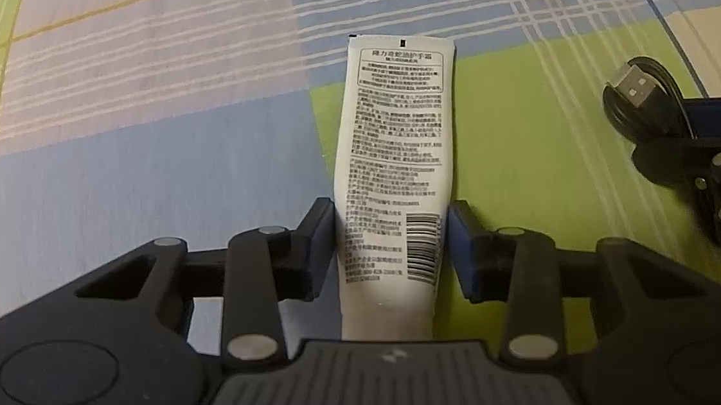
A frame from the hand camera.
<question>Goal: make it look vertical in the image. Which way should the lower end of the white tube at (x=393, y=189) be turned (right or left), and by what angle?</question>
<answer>Turn it 3° right.</answer>
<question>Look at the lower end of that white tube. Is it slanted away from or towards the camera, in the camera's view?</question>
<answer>Towards.</answer>
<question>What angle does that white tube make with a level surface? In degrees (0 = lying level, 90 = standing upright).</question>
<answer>4°.</answer>
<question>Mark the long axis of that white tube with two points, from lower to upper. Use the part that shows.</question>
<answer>(x=385, y=342) and (x=401, y=35)</answer>
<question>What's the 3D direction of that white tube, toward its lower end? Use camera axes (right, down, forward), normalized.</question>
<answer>(-0.08, 0.94, -0.33)</answer>
